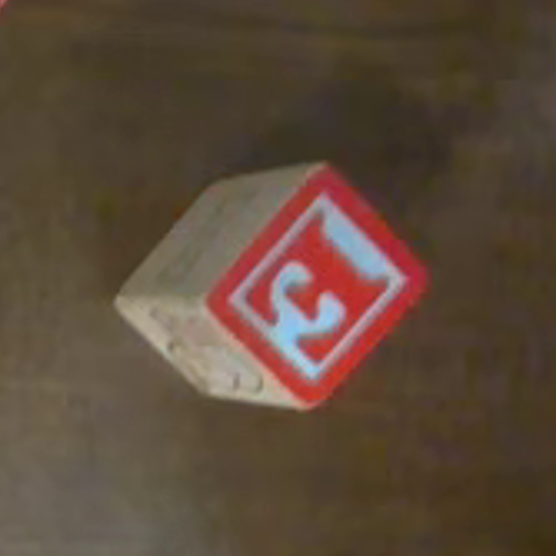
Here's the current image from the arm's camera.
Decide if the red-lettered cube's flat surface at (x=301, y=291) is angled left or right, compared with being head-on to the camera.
right

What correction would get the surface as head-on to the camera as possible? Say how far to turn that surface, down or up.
turn it up by 2°

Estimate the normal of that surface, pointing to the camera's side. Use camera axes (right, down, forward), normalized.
[0.54, 0.02, -0.84]

